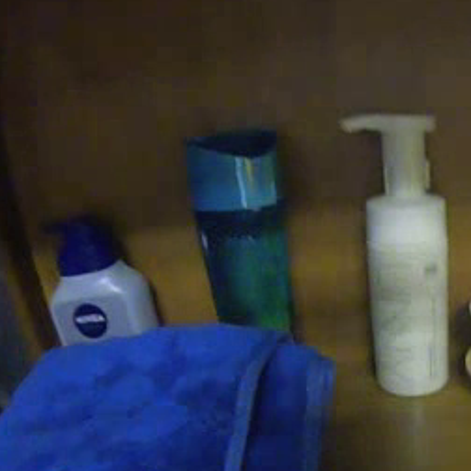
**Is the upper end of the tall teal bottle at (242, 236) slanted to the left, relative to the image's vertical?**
yes

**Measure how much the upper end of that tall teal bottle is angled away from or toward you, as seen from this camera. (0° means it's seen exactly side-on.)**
toward me by 25°

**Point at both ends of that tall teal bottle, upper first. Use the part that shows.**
(227, 132) and (262, 340)

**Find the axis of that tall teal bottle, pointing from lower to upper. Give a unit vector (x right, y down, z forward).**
(-0.16, -0.90, -0.40)

